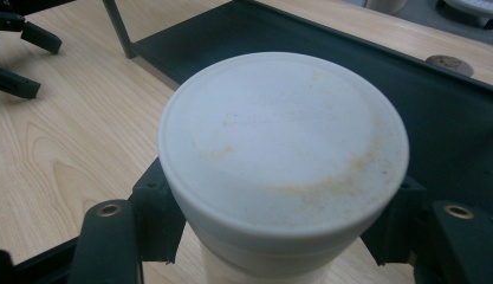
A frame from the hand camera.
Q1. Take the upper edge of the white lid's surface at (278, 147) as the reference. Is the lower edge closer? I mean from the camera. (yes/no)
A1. yes

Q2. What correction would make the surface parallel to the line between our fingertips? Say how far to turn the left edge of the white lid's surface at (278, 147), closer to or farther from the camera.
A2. turn it 1 deg closer to the camera

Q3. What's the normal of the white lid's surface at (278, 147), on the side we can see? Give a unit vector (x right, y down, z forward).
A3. (0.00, -0.61, -0.79)

